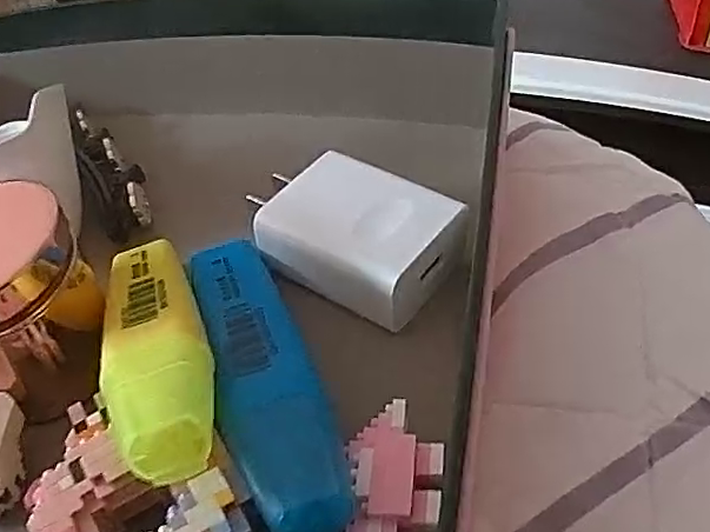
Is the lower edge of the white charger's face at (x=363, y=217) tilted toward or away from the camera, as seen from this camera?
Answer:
toward
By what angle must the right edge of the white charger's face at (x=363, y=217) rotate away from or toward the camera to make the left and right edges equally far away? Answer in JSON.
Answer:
{"turn": "away", "degrees": 6}
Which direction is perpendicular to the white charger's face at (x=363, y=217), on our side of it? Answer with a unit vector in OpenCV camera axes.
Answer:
x=-0.09, y=-0.65, z=-0.76
